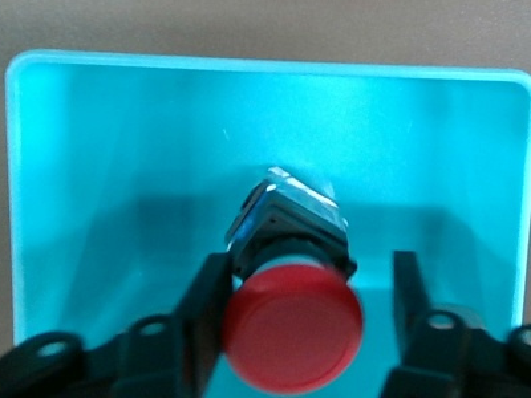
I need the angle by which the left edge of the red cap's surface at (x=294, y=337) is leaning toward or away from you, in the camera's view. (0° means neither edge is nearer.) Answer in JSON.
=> {"direction": "away", "degrees": 2}
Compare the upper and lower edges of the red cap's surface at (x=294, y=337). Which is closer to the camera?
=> upper
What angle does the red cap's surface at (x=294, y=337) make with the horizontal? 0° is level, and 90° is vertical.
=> 2°
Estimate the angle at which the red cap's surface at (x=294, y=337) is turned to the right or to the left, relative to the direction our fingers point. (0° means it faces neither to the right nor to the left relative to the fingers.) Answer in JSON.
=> {"direction": "right", "degrees": 3}
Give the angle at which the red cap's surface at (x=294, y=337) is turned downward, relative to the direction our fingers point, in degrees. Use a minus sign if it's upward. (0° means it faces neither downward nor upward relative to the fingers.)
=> 3
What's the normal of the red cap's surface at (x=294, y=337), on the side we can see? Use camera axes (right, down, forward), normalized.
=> (-0.09, 0.35, -0.93)
